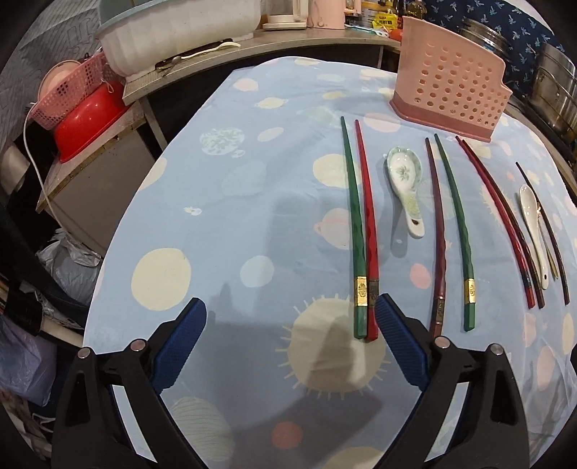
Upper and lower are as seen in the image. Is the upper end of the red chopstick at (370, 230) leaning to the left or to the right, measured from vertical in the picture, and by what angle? Left by 4 deg
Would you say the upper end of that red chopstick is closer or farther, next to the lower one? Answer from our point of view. Farther
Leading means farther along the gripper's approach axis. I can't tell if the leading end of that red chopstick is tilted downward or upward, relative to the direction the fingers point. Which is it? Up
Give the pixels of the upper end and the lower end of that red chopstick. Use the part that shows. (356, 120) and (371, 341)
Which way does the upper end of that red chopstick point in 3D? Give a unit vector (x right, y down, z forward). (0.14, -0.85, 0.50)
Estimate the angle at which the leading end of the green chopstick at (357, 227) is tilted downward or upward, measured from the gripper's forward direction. Up by 44 deg
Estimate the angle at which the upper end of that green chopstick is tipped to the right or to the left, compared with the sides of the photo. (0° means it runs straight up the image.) Left by 5 deg
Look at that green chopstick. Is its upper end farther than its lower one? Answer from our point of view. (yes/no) Yes
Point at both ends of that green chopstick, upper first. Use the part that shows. (341, 116) and (360, 338)
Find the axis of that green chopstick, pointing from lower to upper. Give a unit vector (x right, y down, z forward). (0.09, -0.85, 0.51)
